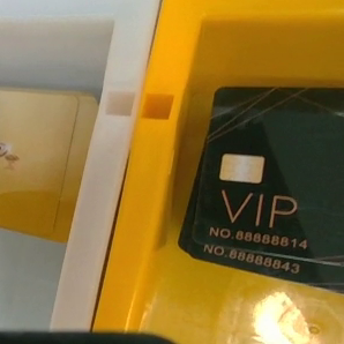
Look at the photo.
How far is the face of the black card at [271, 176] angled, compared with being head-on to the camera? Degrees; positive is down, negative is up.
-5
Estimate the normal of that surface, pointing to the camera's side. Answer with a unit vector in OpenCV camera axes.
x=0.00, y=-0.10, z=-0.99
